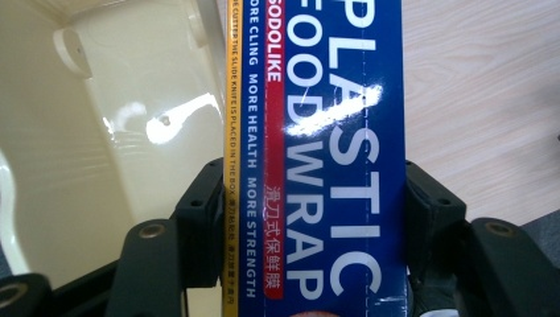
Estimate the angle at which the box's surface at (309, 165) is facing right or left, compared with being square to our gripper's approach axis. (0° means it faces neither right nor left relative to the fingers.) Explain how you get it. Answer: Normal (right, down, forward): [0.06, -0.10, -0.99]
Fingers: [0.00, -0.30, 0.95]
Result: 4° right
